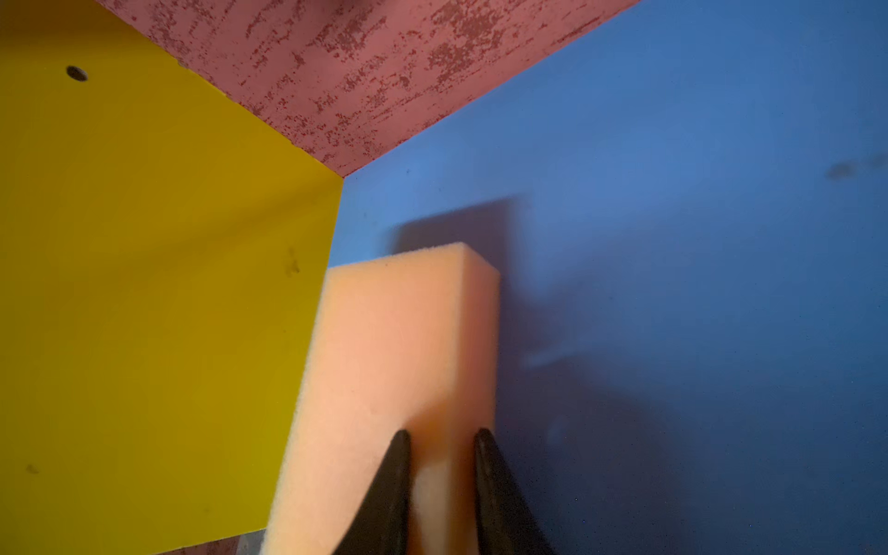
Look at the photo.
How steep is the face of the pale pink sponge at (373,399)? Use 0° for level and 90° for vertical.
7°

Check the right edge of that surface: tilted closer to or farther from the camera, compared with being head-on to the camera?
closer to the camera

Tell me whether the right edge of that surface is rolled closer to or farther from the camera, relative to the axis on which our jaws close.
closer to the camera

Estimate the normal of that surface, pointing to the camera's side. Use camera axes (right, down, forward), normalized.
[-0.48, -0.36, -0.80]

